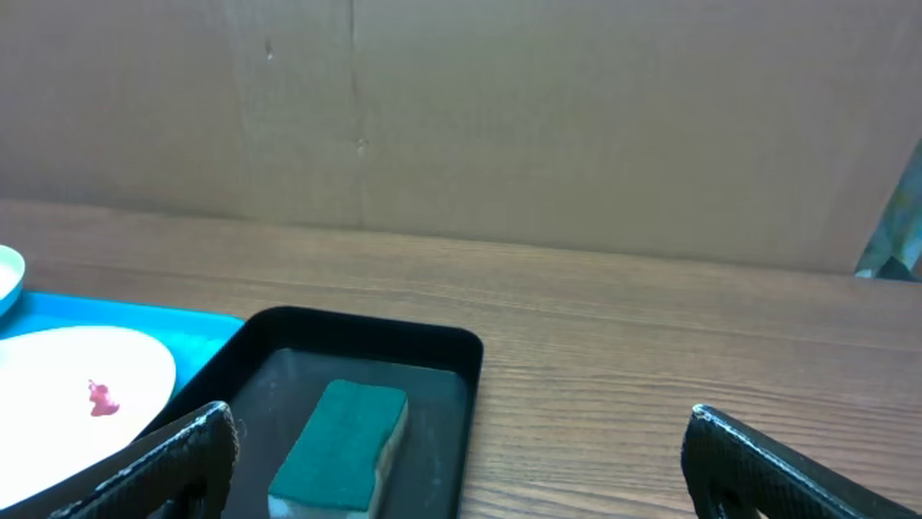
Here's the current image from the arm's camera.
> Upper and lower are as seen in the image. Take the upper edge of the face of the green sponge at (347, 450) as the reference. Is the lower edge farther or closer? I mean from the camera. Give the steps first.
Normal (right, down, forward): x=0.05, y=-0.90, z=-0.43
Result: closer
